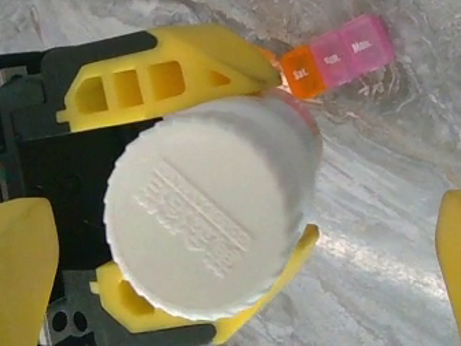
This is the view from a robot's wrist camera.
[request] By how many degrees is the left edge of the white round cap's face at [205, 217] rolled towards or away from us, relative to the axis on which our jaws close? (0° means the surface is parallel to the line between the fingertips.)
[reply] Away by 10 degrees
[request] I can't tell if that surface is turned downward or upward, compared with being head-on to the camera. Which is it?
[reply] Down
